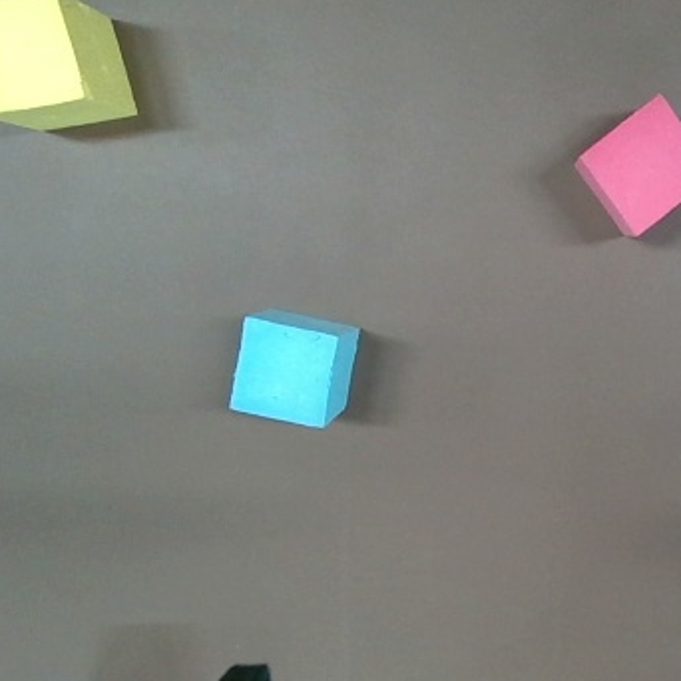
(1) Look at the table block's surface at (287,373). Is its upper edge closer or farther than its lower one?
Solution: closer
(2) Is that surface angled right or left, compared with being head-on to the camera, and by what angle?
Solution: 20° left
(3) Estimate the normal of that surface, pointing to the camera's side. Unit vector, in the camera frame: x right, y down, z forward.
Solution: [-0.28, 0.11, -0.95]
